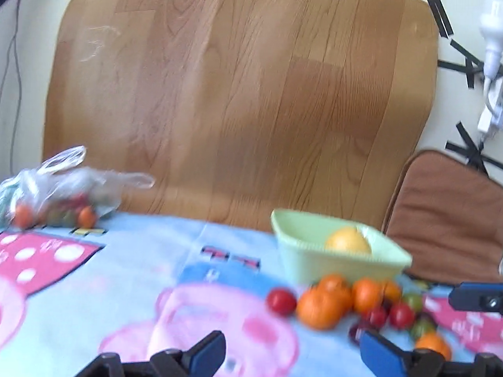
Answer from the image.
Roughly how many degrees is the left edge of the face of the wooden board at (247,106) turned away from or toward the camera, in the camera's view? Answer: Away by 5°.
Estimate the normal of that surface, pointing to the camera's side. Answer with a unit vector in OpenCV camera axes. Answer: [-0.07, 0.25, -0.97]
